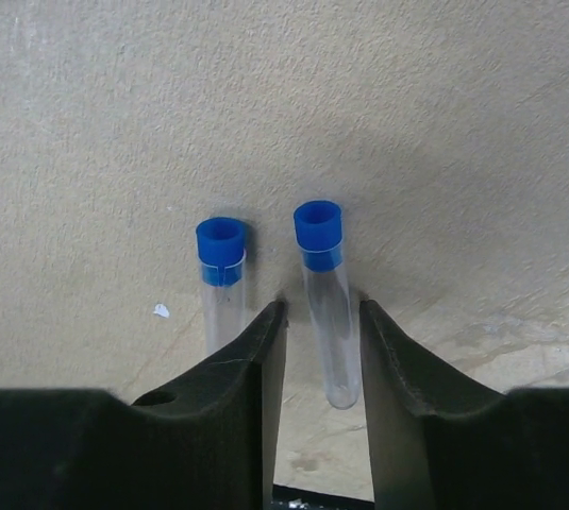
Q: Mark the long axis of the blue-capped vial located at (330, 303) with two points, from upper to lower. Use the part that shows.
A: (313, 201) and (346, 408)
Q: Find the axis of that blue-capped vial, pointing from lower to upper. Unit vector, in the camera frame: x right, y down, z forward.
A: [-0.17, -0.73, -0.66]
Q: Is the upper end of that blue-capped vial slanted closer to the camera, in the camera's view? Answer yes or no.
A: yes
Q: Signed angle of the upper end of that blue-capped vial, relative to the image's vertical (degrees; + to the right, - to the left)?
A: -9
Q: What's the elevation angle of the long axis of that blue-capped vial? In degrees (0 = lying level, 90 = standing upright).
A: 6 degrees
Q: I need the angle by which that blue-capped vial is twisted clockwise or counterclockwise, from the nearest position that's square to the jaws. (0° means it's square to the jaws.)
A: 6 degrees CCW
